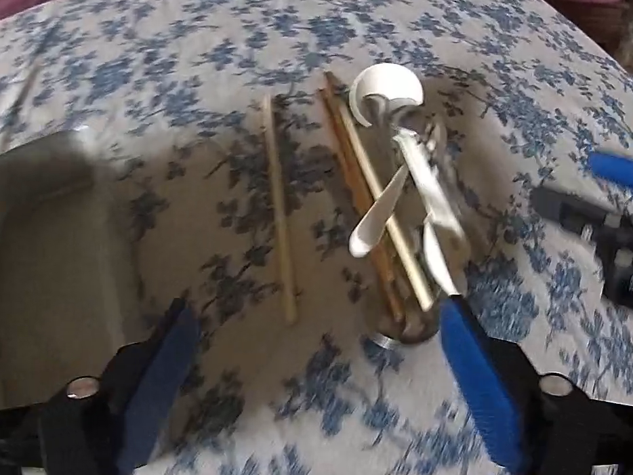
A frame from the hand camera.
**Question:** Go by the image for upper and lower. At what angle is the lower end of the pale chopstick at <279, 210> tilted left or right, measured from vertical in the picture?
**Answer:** 7 degrees right.

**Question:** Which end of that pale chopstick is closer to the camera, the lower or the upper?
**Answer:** Lower.

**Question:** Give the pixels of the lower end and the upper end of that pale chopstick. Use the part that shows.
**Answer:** <293, 324> and <267, 95>

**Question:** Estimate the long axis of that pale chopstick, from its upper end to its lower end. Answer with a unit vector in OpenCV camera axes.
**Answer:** [0.15, 0.85, -0.51]

